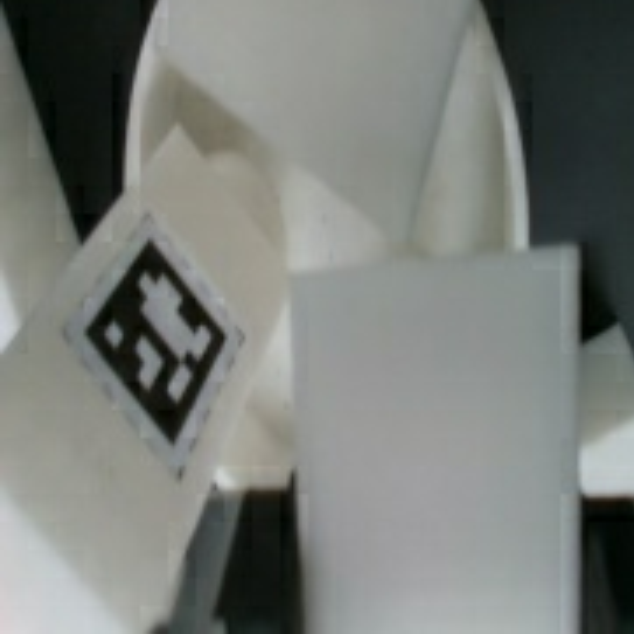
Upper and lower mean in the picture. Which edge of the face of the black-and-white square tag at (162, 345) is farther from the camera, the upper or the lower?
upper

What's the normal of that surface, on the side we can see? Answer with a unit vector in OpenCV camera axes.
[0.46, -0.56, -0.69]

